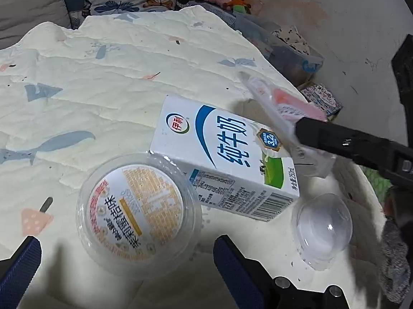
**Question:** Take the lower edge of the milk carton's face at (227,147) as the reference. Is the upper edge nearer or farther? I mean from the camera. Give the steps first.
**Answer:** Normal (right, down, forward): x=0.31, y=-0.64, z=-0.70
Result: Farther.

